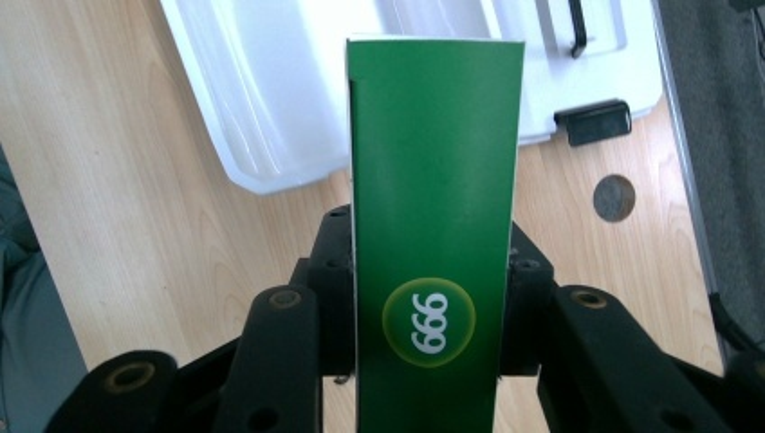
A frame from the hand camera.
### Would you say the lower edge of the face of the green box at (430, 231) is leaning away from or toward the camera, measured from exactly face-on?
Away from the camera

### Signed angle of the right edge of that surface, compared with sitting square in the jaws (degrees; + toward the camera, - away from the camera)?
0

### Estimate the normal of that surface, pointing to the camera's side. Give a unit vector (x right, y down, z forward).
x=0.01, y=0.23, z=-0.97

